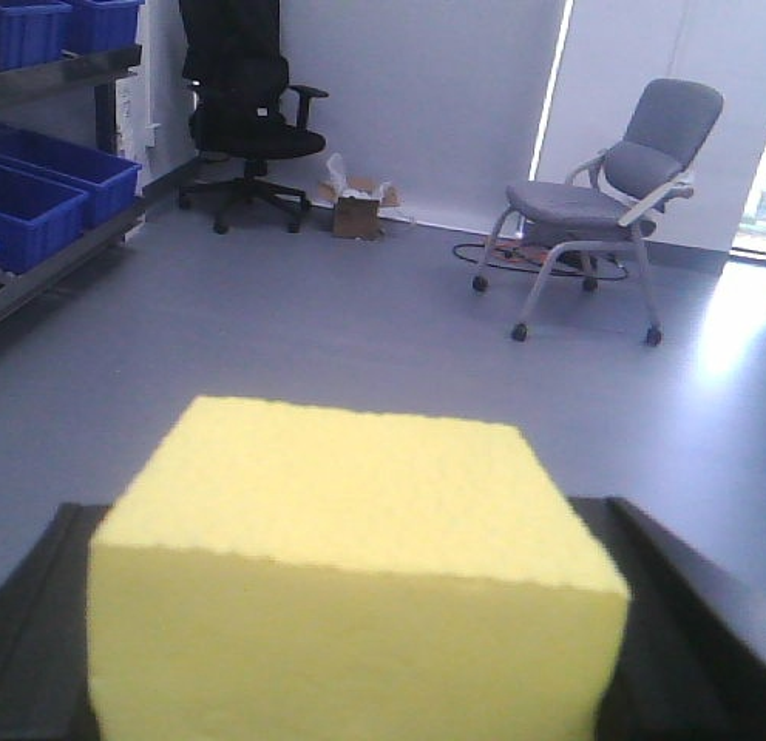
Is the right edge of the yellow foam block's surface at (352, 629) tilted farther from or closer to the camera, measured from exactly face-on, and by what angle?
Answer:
4 deg farther from the camera.
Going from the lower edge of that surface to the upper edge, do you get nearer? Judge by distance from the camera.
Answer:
Yep.
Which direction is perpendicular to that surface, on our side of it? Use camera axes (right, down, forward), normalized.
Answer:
(0.09, 0.31, -0.95)
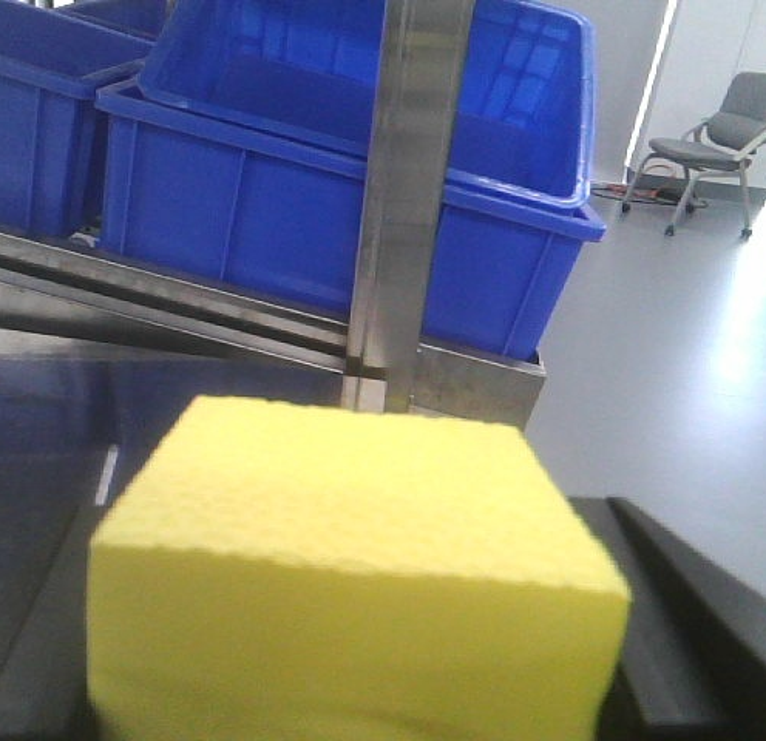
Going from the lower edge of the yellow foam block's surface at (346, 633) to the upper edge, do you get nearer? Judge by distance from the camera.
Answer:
Yep.
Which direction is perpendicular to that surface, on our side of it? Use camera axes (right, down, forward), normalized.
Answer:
(0.04, 0.40, -0.92)
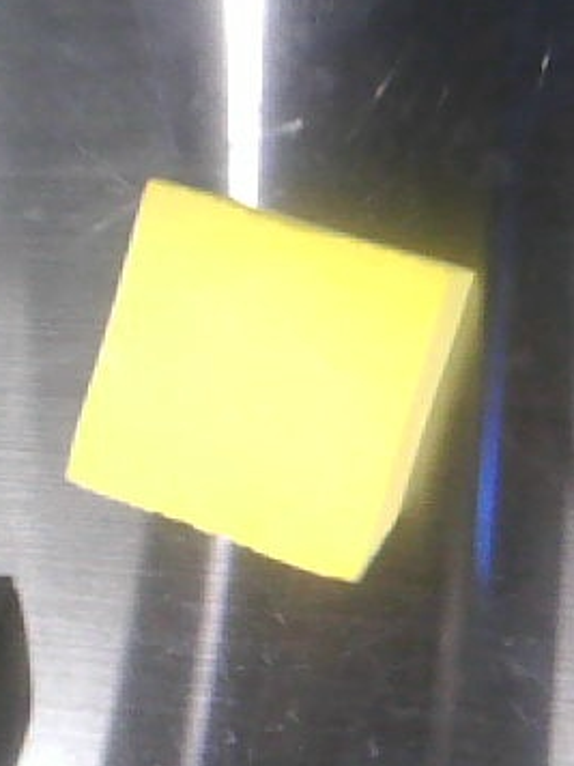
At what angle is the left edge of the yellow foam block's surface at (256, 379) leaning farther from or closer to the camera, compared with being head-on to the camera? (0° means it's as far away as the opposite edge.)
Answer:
13 deg farther from the camera.
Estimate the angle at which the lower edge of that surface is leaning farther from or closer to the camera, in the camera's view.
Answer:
4 deg farther from the camera.
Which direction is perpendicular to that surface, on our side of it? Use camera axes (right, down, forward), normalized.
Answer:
(-0.20, 0.07, -0.98)
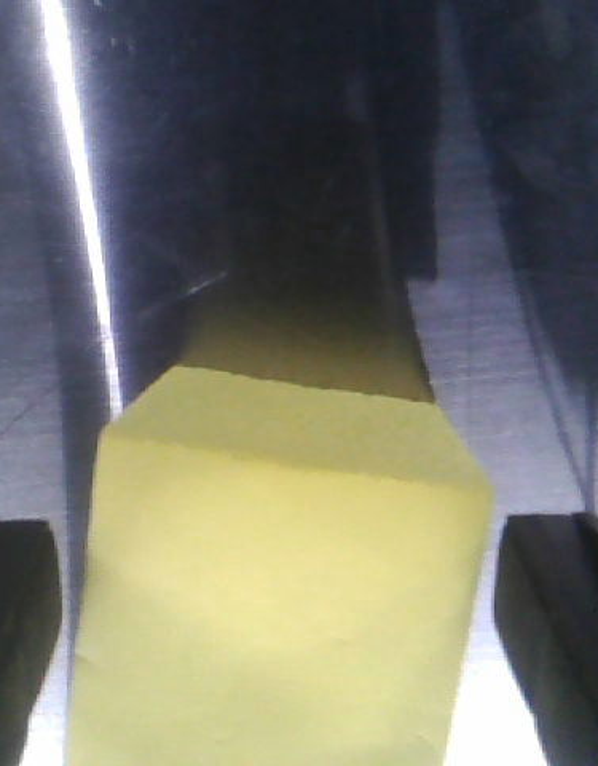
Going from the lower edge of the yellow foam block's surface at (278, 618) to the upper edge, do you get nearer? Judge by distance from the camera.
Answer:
Yep.
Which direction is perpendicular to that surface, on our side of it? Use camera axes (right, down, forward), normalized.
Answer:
(-0.04, 0.18, -0.98)
